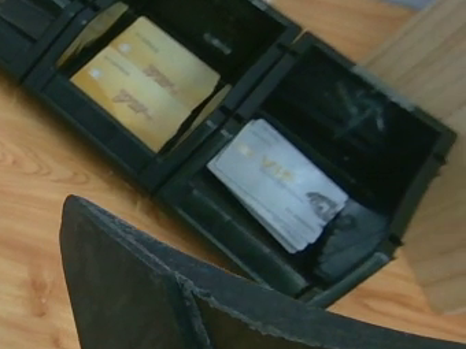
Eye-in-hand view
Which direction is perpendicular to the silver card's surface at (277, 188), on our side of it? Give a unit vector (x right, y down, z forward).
[0.53, -0.46, -0.72]
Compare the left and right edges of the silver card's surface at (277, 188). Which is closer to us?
Left
